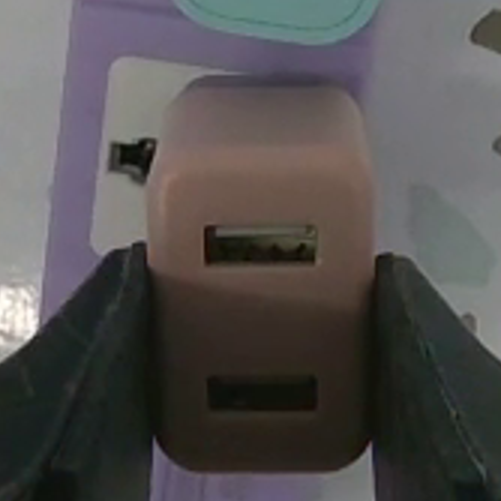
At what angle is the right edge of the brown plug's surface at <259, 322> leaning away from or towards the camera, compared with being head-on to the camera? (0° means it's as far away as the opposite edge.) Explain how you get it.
Normal (right, down, forward): (-0.06, 0.32, -0.95)
Result: Towards by 3°.
